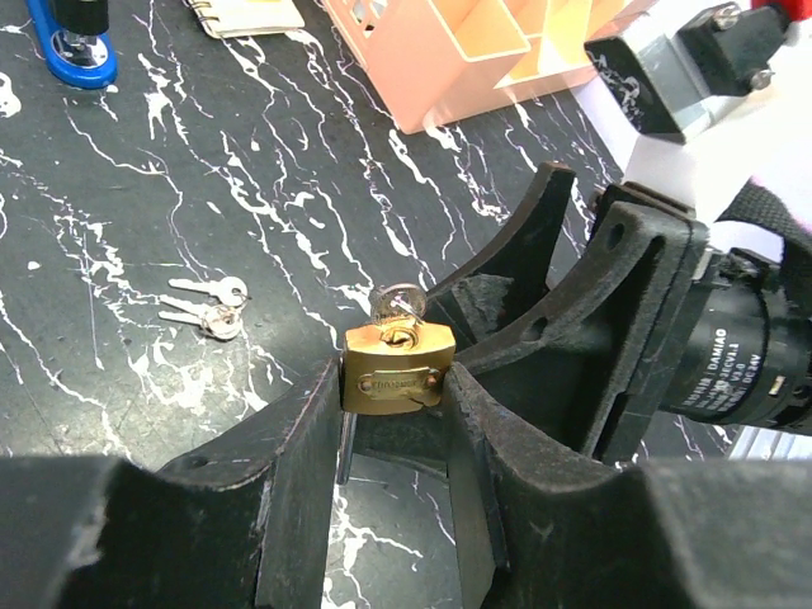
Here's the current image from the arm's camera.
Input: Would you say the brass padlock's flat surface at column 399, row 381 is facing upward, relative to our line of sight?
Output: No
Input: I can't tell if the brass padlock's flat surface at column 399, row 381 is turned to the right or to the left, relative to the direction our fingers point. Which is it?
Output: Right
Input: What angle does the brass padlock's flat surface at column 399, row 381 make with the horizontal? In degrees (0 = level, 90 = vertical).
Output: 55°
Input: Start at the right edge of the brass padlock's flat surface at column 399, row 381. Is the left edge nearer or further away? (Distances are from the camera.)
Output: Nearer
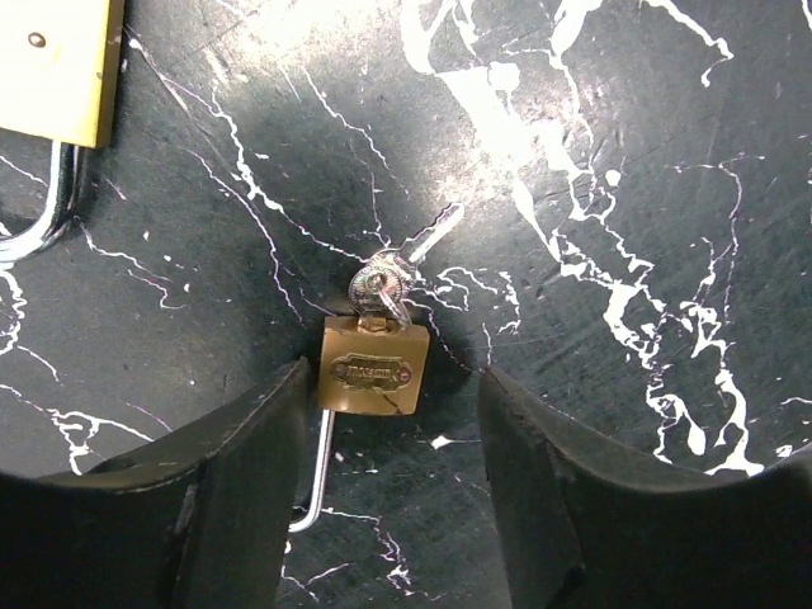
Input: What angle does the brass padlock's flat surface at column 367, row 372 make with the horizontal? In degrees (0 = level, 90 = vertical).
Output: 10°
